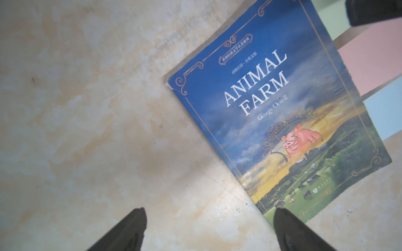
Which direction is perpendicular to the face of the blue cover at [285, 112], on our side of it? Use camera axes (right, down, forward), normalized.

[0.07, 0.09, -0.99]

